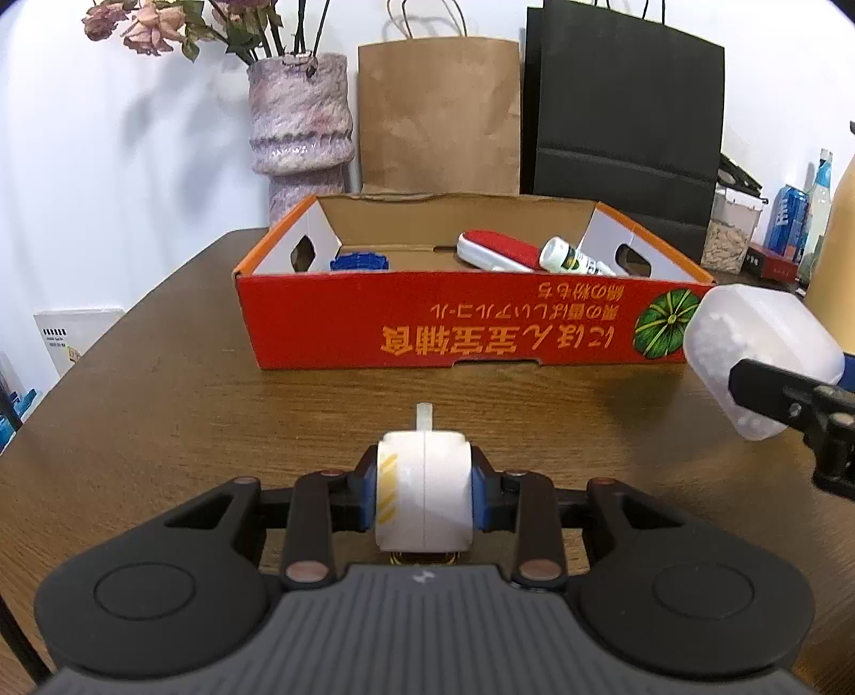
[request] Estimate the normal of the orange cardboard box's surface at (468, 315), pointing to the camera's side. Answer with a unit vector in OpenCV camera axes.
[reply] [0.05, 0.60, -0.80]
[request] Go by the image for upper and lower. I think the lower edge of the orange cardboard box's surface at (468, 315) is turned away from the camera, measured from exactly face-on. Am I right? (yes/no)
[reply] yes
